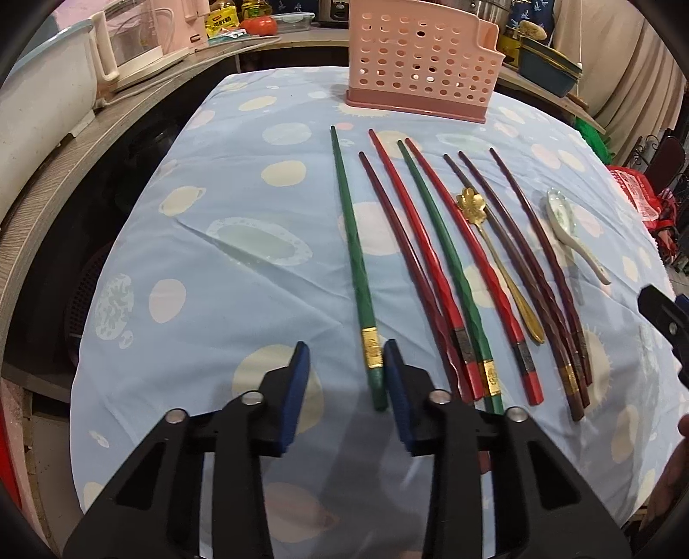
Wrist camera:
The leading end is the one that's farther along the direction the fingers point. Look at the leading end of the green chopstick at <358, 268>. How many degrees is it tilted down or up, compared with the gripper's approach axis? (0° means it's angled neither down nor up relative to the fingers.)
up by 45 degrees
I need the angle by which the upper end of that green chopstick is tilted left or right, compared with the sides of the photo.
left by 10 degrees
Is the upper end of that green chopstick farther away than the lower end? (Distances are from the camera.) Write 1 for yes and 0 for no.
1
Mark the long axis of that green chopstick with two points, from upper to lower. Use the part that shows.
<332, 126> and <381, 411>
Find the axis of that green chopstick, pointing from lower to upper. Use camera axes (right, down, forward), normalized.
[-0.12, -0.86, 0.49]
